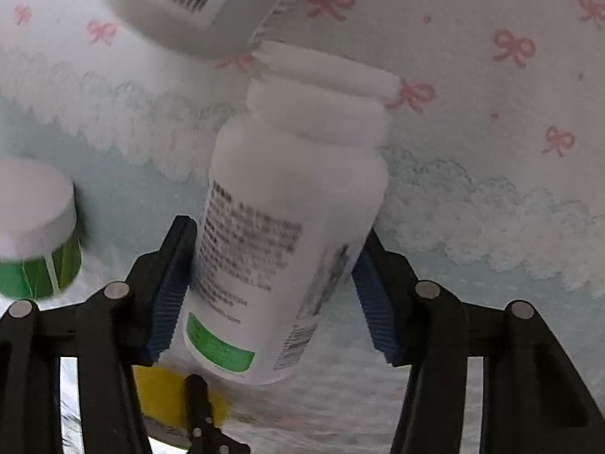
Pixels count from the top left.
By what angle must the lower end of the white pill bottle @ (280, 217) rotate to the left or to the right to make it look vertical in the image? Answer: Turn it 20 degrees to the right
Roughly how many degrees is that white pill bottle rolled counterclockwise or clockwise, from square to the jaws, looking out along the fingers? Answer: 17 degrees clockwise
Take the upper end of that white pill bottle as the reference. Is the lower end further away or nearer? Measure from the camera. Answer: Further away
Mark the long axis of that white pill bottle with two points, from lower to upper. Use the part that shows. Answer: (219, 375) and (336, 55)
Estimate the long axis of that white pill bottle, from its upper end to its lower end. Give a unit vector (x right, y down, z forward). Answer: (-0.33, 0.86, 0.39)
